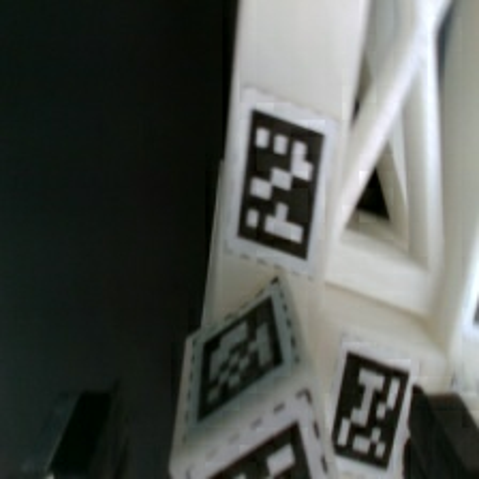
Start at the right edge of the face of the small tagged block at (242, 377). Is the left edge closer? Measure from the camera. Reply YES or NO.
NO
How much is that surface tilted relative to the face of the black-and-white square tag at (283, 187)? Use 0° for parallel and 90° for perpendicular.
89 deg
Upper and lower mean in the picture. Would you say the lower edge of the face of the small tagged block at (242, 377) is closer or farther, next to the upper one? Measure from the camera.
closer
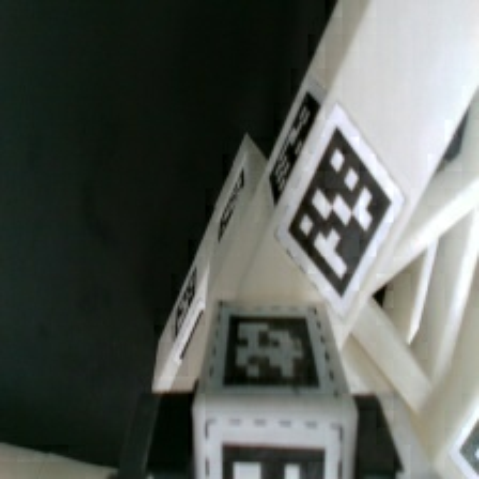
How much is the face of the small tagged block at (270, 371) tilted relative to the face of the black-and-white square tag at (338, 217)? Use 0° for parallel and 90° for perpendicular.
89 deg
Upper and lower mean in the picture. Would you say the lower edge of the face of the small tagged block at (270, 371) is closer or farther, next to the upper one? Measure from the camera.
closer
